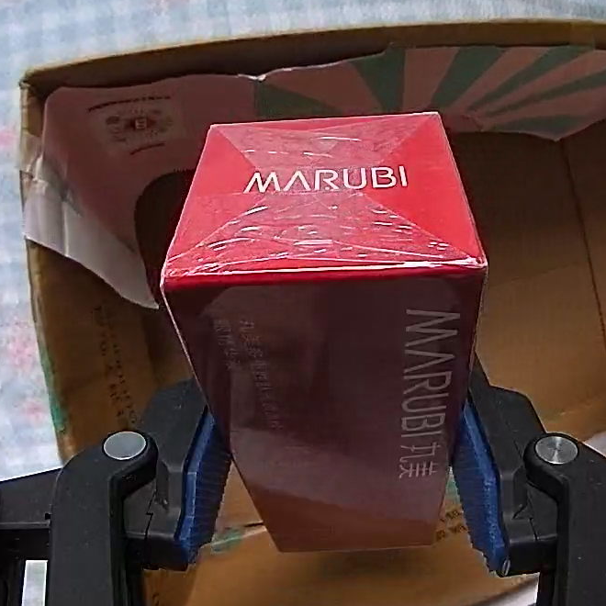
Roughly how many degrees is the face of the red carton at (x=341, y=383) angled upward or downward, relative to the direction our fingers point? down by 20 degrees
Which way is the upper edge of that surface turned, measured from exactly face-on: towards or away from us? towards
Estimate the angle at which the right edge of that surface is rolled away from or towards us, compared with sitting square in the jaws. 0 degrees
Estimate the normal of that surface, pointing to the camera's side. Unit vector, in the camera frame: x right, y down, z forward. x=-0.04, y=0.71, z=-0.70
